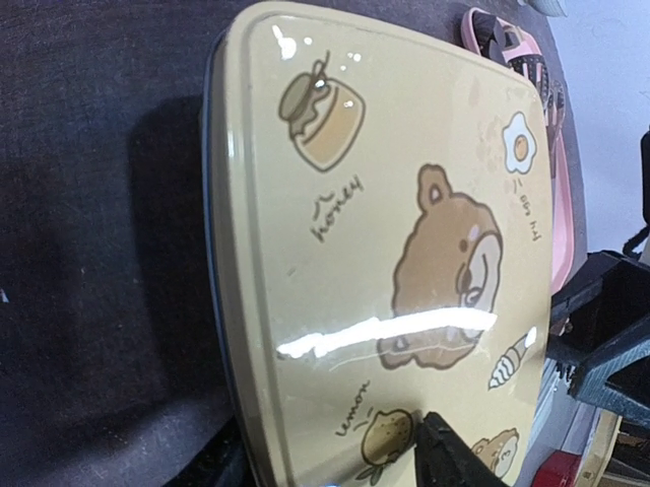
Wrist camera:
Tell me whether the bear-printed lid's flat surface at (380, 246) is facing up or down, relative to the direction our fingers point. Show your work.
Normal (right, down, forward): x=0.44, y=0.05, z=-0.90
Fingers: x=0.03, y=-0.38, z=0.92
Result: Up

